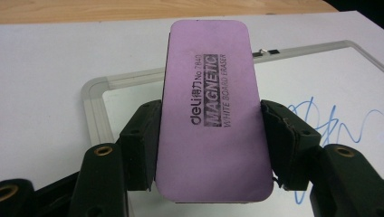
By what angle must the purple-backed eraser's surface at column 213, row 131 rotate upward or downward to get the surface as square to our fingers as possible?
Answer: turn it down by 38 degrees
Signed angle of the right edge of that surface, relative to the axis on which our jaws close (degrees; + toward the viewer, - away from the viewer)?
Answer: 0
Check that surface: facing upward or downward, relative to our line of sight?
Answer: up
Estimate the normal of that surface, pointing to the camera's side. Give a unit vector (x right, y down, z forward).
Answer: (0.00, -0.34, -0.94)
